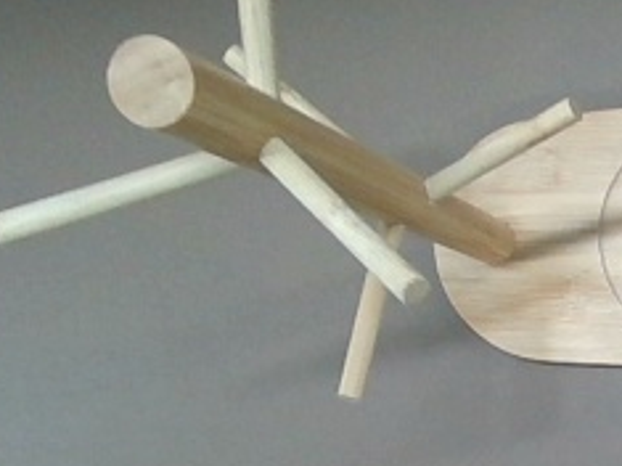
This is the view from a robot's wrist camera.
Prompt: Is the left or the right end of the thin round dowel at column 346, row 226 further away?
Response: The left end.

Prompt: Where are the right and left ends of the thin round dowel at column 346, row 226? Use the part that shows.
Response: column 420, row 298 and column 265, row 147

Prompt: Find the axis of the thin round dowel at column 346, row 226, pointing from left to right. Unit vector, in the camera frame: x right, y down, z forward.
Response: x=0.50, y=0.52, z=-0.69

